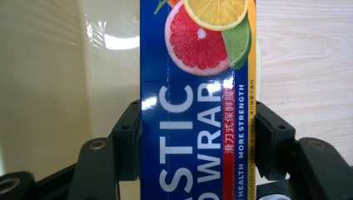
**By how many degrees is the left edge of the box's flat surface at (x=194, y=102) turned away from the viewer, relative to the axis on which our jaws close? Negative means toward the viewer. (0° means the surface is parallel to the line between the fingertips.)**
-2

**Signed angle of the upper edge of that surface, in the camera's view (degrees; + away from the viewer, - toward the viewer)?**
-1

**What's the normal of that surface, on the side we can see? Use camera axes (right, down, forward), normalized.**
x=0.03, y=0.01, z=-1.00

